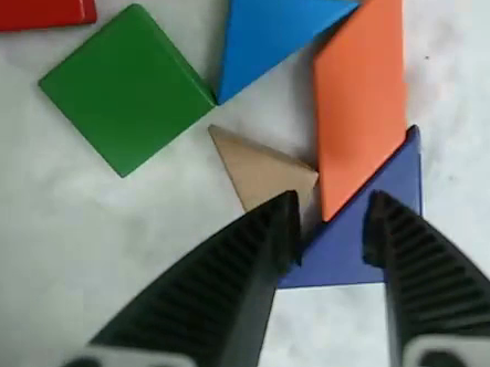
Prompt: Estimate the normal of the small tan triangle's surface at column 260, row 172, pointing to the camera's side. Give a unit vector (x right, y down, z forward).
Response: (-0.07, 0.33, -0.94)

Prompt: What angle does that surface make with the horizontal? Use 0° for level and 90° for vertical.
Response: 3°

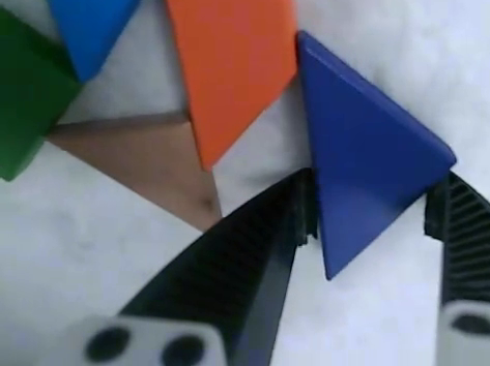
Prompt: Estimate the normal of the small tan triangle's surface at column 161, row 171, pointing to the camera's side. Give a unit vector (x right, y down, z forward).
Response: (-0.15, 0.57, -0.81)

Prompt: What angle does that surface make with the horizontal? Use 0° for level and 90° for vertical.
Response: 4°

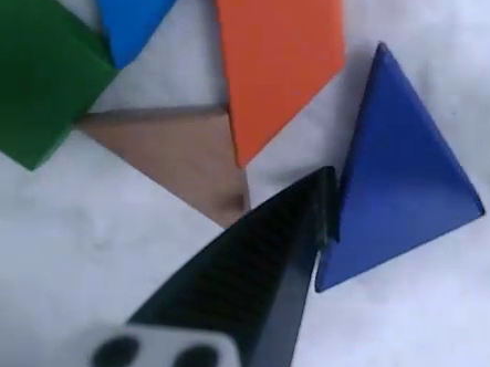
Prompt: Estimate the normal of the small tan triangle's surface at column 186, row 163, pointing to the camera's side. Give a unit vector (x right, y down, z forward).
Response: (-0.13, 0.47, -0.87)

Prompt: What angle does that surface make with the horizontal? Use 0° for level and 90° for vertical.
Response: 5°

